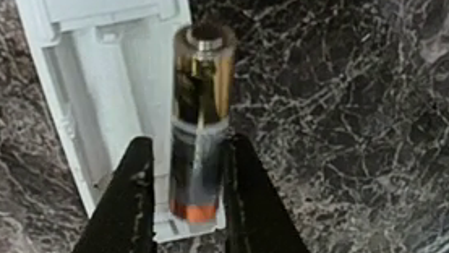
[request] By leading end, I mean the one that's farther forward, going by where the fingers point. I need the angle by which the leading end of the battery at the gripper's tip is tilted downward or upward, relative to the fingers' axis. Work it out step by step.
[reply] Ends: upper (203, 23); lower (198, 223)
Axis, lower to upper (right, down, forward): (0.04, -0.82, -0.58)
Fingers: (-0.05, -0.78, 0.62)
Result: up by 74°
